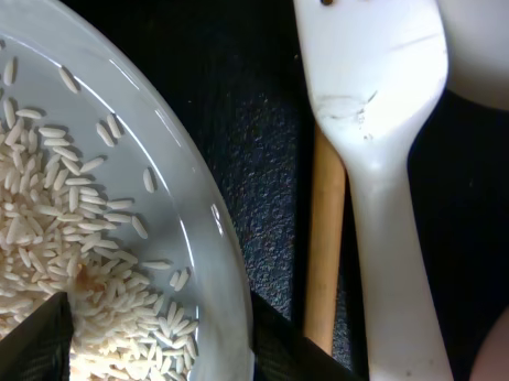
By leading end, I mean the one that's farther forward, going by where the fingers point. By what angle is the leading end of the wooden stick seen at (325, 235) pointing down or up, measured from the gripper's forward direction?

75 deg up

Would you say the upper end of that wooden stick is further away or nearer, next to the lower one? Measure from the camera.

nearer

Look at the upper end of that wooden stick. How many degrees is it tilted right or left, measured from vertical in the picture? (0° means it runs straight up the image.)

3 deg right

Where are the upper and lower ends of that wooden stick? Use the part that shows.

(331, 124) and (318, 351)

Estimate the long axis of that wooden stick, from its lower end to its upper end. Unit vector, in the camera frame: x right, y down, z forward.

x=0.01, y=-0.98, z=-0.22

